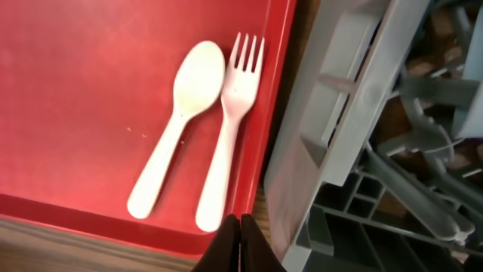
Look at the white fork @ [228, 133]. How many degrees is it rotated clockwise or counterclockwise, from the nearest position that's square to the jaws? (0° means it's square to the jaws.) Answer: 15° clockwise
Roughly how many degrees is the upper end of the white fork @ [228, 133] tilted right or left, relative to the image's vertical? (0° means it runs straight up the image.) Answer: 15° right
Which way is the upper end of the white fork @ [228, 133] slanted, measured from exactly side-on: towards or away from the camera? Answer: towards the camera
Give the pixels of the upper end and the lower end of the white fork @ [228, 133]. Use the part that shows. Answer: [254, 36] and [203, 230]
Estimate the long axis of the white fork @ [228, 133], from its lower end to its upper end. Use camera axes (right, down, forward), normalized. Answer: (0.26, -0.92, -0.29)
